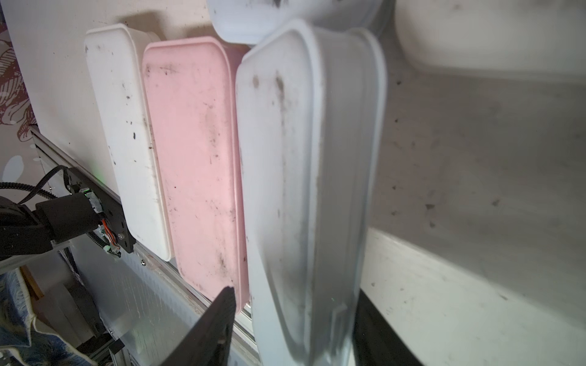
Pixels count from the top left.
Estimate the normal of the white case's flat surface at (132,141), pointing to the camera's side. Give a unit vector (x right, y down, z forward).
(-0.48, 0.30, -0.82)

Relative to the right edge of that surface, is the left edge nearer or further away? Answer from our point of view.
Further away

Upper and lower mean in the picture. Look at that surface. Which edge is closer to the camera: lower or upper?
Upper

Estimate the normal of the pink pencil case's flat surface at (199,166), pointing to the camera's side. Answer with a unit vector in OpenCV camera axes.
(-0.48, 0.30, -0.83)

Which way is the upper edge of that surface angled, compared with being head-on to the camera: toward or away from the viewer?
Toward

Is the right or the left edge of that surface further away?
Left

